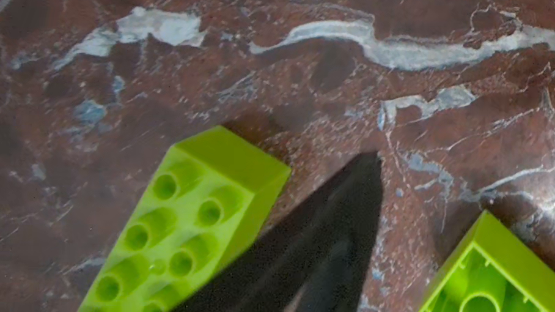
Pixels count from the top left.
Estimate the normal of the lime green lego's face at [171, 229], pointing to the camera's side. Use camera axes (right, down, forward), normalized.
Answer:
(-0.51, 0.28, -0.82)
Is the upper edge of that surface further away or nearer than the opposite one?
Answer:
Nearer.
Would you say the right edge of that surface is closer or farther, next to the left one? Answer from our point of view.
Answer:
Closer.
